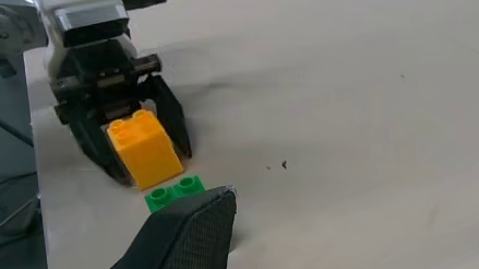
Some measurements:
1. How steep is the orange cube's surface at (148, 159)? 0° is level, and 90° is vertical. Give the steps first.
Normal (right, down, forward): (0.41, 0.51, -0.75)
Up: (-0.19, -0.80, -0.56)
Result: 86°
